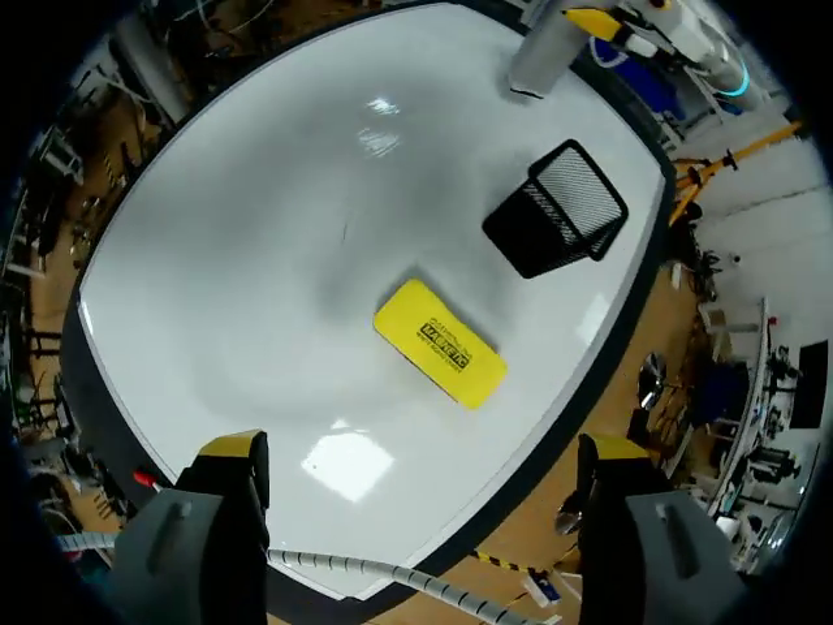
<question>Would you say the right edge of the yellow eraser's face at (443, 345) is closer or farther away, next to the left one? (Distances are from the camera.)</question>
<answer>Farther away</answer>
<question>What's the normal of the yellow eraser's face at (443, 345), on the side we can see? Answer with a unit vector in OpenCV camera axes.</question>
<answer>x=0.14, y=-0.10, z=-0.98</answer>
